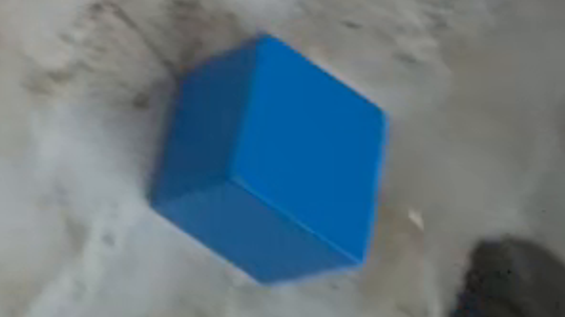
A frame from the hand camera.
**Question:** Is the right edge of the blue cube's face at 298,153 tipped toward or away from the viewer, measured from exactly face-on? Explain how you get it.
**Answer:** Normal (right, down, forward): x=0.59, y=-0.22, z=-0.78
Result: Away.

